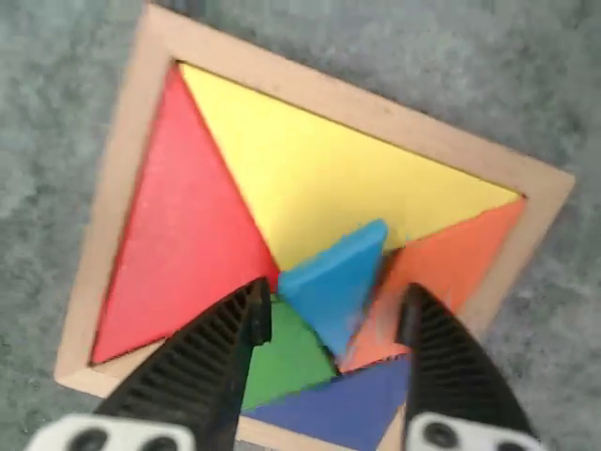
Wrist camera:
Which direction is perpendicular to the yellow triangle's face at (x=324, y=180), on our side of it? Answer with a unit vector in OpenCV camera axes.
(-0.05, 0.34, -0.94)
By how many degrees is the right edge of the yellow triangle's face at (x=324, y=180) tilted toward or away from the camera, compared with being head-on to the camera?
0°.
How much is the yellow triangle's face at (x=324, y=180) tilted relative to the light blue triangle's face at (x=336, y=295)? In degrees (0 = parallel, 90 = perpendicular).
7°.
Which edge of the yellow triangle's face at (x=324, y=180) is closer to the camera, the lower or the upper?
Upper.
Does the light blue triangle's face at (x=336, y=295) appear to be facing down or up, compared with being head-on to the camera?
Down.
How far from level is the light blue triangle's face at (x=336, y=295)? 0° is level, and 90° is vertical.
8°.
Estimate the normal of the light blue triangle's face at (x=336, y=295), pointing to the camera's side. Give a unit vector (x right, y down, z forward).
(0.02, 0.44, -0.90)
